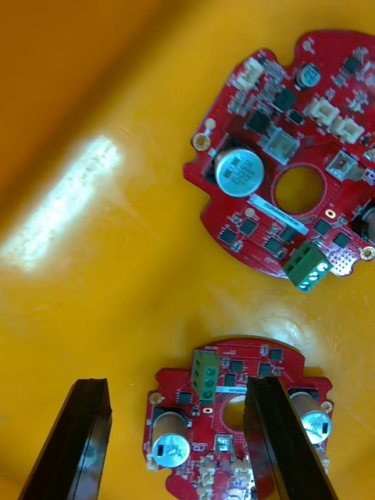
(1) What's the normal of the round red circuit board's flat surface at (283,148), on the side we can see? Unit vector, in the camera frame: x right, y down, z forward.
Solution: [-0.02, 0.41, -0.91]
